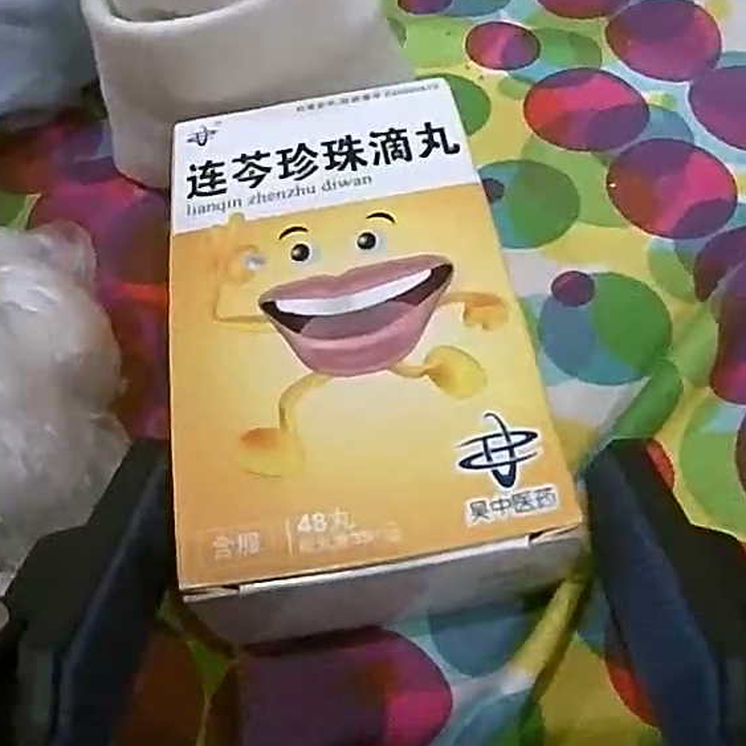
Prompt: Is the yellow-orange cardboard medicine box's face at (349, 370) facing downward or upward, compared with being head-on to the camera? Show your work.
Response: Normal (right, down, forward): (-0.09, -0.47, -0.88)
Result: upward

